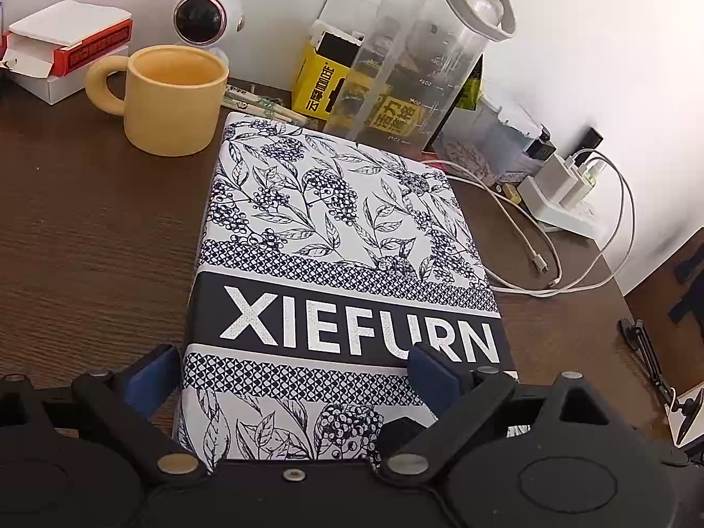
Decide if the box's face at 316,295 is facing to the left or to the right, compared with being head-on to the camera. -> to the right
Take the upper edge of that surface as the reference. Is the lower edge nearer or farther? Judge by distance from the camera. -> nearer
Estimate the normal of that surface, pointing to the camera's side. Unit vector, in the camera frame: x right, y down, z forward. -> x=0.38, y=-0.58, z=-0.72
